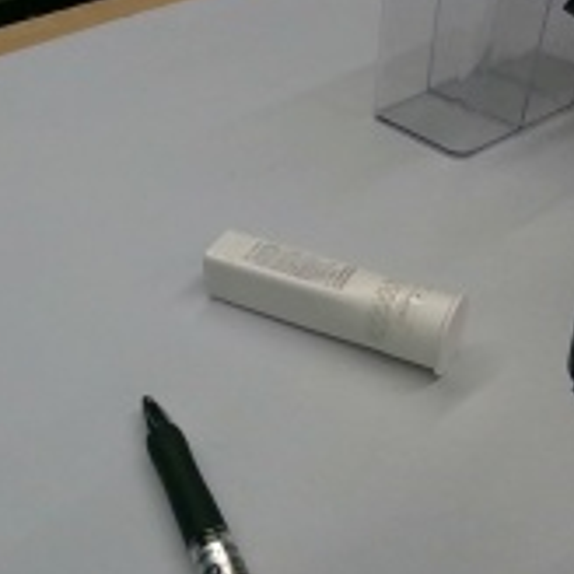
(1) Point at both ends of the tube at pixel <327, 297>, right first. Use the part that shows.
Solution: <457, 337> and <202, 259>
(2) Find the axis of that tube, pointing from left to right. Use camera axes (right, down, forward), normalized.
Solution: [0.88, 0.27, -0.40]
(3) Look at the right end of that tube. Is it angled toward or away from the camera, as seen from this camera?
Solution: Toward
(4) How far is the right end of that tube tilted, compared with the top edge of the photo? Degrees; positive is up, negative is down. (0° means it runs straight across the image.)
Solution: -17
